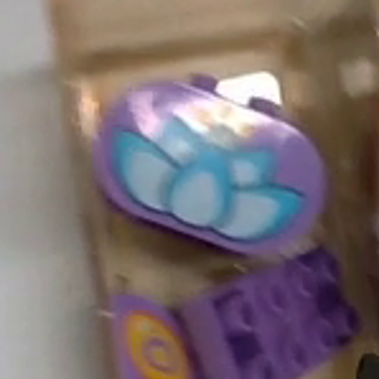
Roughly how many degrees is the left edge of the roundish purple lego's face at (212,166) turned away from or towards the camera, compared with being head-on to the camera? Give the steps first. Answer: Normal (right, down, forward): [0.11, -0.11, -0.99]
Result: 7° towards
